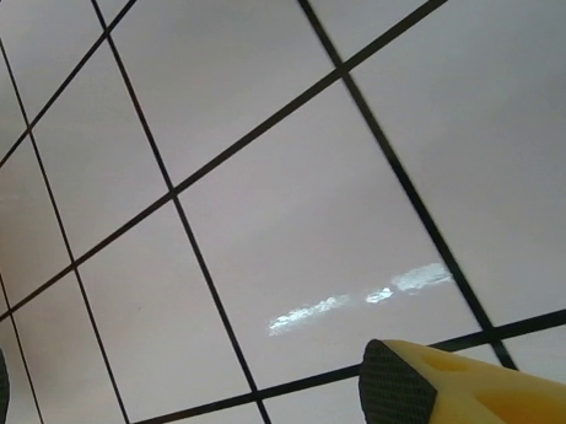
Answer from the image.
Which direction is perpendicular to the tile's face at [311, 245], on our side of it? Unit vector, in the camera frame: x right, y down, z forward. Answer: (-0.52, 0.09, -0.85)
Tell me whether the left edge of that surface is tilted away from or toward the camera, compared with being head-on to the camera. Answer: away from the camera
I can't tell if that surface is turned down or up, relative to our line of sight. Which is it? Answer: down
